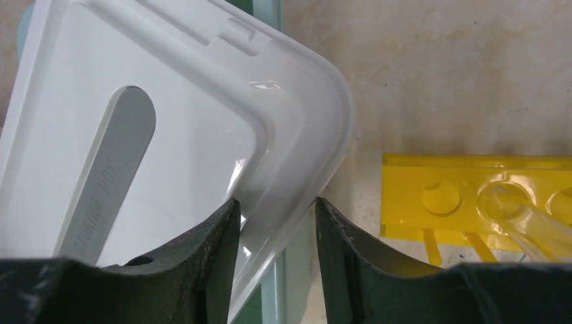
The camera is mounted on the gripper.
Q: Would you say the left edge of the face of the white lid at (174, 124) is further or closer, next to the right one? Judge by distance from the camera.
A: Further
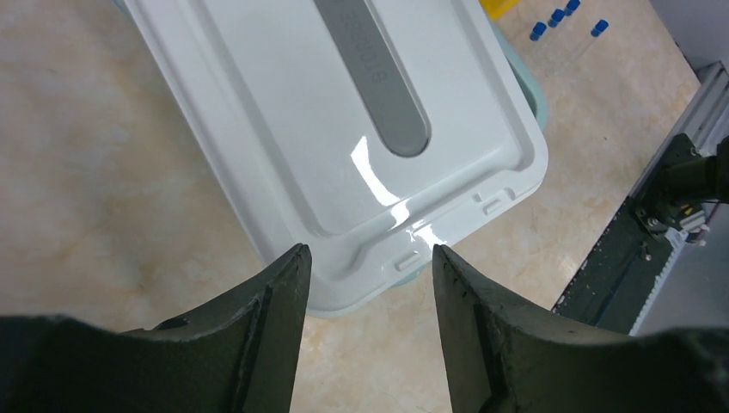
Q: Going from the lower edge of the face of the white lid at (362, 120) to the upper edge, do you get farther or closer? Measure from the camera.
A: Farther
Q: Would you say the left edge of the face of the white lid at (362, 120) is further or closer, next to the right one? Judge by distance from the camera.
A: Closer
